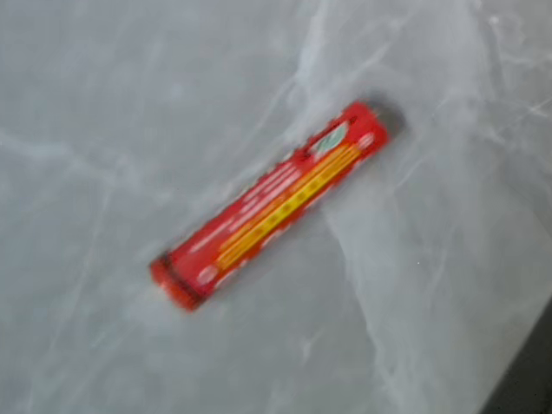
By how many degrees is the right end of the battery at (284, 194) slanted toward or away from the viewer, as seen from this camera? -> 1 deg toward the viewer.
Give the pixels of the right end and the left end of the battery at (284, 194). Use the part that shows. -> (379, 114) and (166, 295)
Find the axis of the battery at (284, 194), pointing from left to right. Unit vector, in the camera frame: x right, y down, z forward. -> x=0.75, y=-0.66, z=-0.02
